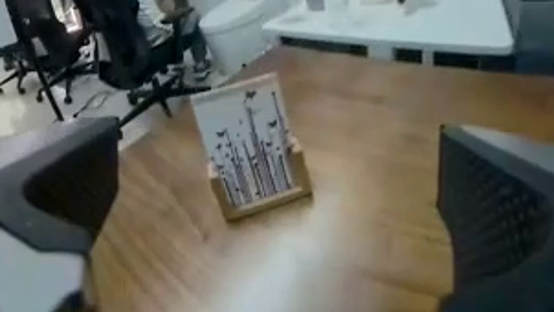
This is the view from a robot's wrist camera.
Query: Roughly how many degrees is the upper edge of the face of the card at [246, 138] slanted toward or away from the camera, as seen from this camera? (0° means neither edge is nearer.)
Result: Toward the camera by 25°
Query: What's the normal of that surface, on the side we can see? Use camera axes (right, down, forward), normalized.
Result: (0.21, 0.47, -0.86)
